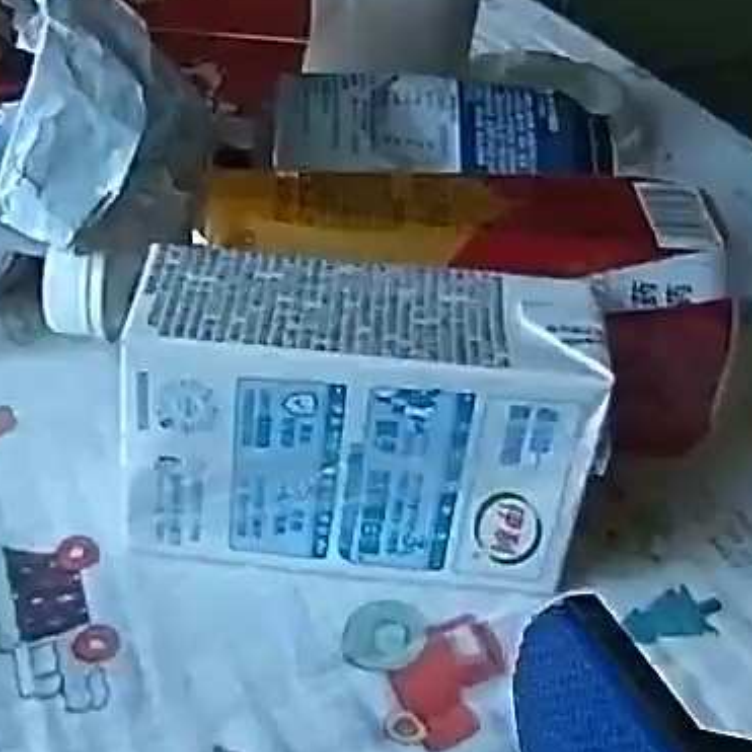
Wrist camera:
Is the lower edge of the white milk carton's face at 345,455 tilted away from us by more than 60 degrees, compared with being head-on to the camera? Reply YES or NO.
NO
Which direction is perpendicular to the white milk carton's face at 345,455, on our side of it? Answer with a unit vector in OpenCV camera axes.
x=-0.01, y=0.59, z=-0.81
